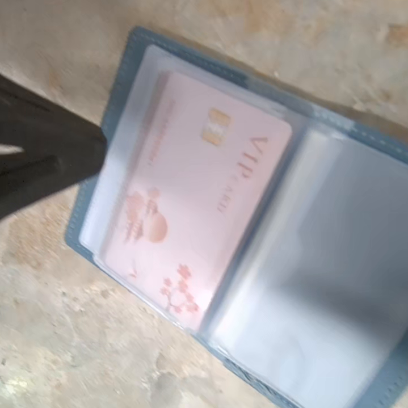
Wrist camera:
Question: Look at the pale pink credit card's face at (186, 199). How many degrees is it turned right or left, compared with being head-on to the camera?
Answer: 24° left.

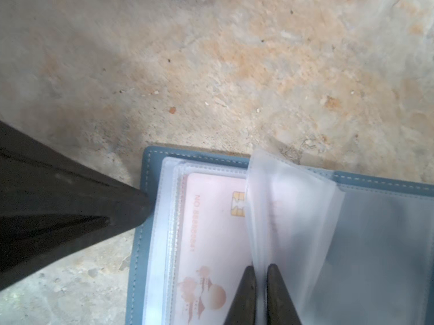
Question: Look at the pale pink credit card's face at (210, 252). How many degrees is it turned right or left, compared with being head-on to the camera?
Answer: 15° left.

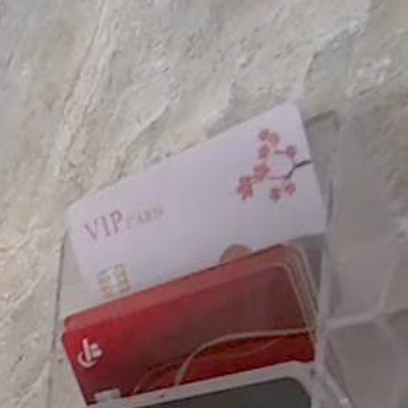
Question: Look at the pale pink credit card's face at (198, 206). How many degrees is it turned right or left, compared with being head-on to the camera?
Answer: 36° left.

